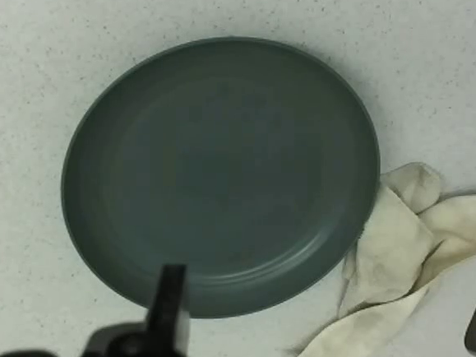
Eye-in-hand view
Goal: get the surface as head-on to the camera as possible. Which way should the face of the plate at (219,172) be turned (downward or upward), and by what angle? turn it upward by 28 deg
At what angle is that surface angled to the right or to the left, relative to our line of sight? to the right by 9 deg
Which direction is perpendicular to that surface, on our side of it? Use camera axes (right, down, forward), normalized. [0.16, 0.47, -0.87]
